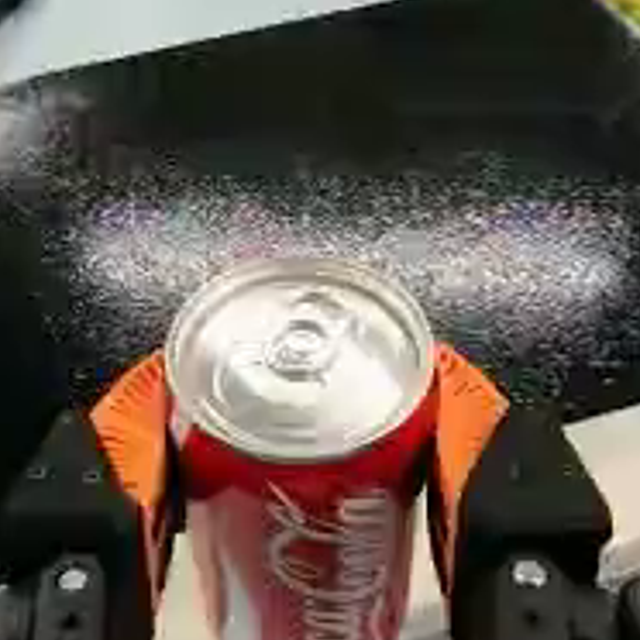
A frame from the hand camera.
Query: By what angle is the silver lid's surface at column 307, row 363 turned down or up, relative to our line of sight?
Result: 35 degrees up
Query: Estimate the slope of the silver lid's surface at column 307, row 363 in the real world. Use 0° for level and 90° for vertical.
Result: 4 degrees
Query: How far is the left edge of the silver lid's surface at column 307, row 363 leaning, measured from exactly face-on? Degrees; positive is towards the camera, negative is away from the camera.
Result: -1
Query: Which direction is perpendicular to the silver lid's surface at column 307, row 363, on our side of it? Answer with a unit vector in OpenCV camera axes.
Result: (0.00, -0.61, -0.79)
